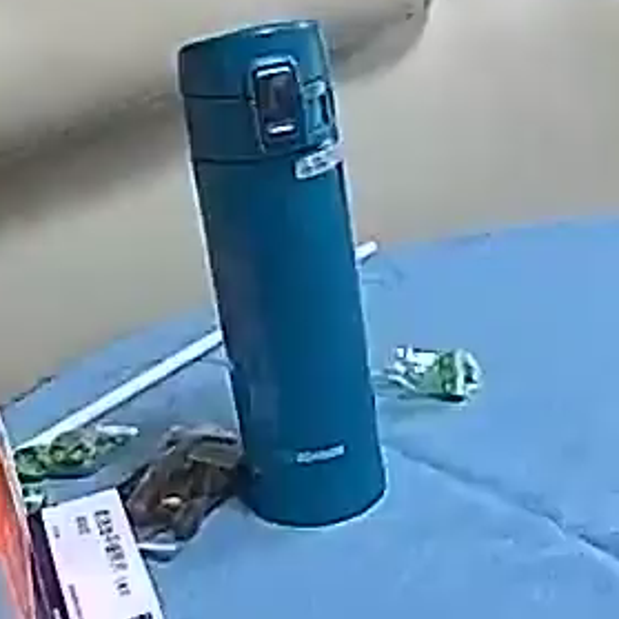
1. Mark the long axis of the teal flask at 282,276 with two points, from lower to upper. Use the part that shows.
318,528 and 246,25
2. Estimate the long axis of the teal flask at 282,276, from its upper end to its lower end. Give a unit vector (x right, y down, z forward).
x=0.12, y=0.90, z=0.42
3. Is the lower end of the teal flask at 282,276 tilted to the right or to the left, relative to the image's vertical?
To the right.
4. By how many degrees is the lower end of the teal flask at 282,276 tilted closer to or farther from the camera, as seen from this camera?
24° farther from the camera.
